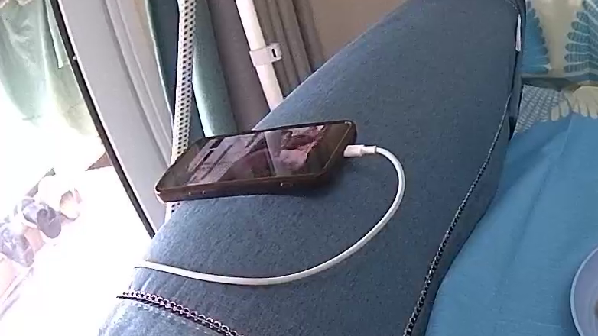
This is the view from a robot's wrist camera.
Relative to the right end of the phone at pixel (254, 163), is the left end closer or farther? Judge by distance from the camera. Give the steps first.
Ends: left (154, 181); right (357, 149)
Axis, right to left (right, down, forward): x=-0.91, y=0.09, z=0.40
Result: farther
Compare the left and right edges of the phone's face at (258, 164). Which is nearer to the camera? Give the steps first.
Normal (right, down, forward): x=-0.30, y=-0.82, z=-0.49
Result: right
